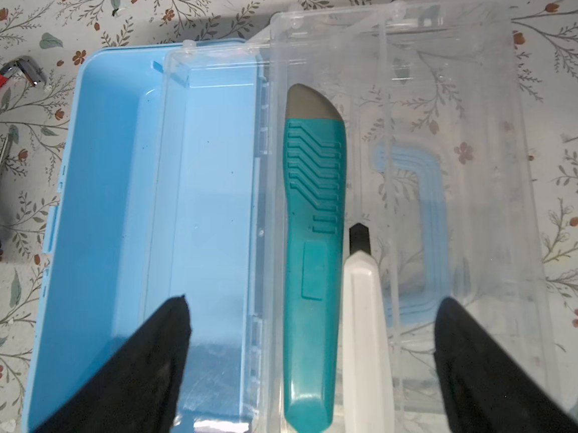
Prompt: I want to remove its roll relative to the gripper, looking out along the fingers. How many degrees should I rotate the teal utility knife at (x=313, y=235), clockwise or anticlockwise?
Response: turn it 1 deg anticlockwise

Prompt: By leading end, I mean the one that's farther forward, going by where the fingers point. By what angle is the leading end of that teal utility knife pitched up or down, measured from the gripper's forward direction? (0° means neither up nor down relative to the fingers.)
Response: 53 deg up

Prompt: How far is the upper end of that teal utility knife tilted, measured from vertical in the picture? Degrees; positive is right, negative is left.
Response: 1

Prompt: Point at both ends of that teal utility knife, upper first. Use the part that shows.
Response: (x=314, y=84) and (x=311, y=432)

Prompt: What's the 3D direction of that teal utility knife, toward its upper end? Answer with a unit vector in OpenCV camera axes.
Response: [0.01, -1.00, -0.07]

